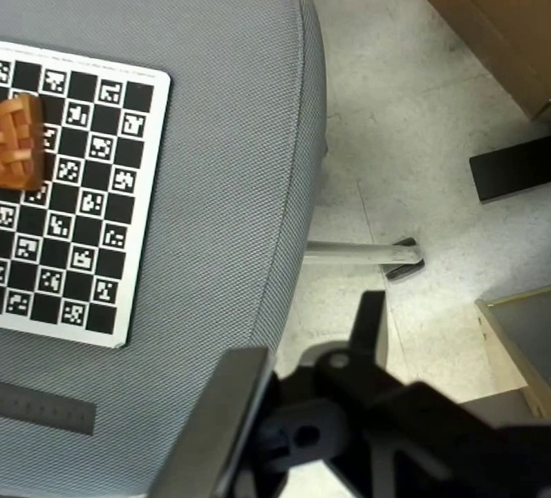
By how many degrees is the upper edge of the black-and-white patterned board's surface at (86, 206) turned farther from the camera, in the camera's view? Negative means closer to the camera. 0
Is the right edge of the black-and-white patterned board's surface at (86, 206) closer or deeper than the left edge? Closer
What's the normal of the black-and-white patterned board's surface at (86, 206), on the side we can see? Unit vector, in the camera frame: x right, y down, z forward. x=-0.29, y=0.07, z=-0.95
